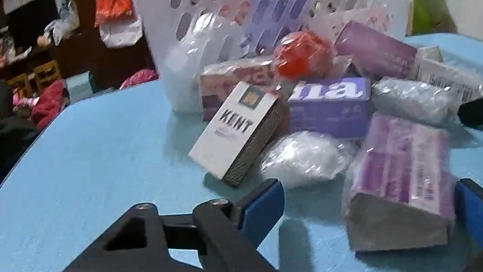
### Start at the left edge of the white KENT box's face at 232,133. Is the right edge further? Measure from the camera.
No.

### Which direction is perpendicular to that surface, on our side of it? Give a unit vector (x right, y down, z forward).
[-0.49, -0.39, -0.78]

